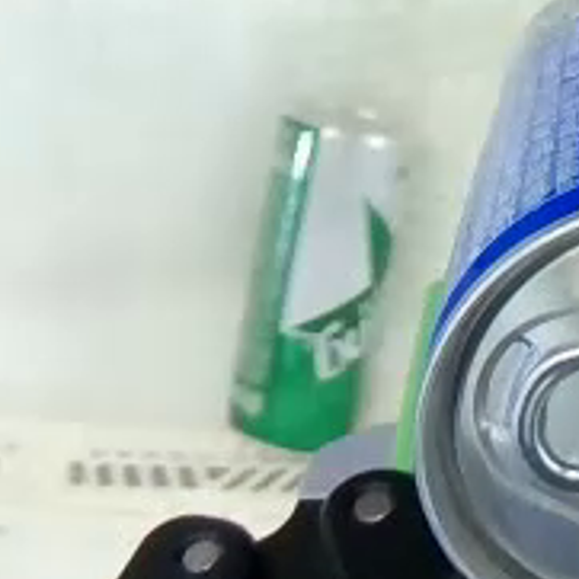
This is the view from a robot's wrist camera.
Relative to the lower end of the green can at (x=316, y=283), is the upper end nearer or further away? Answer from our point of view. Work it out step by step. Ends: upper (x=354, y=120); lower (x=282, y=446)
Axis, lower to upper (right, down, forward): (0.21, -0.94, -0.28)
Result: nearer
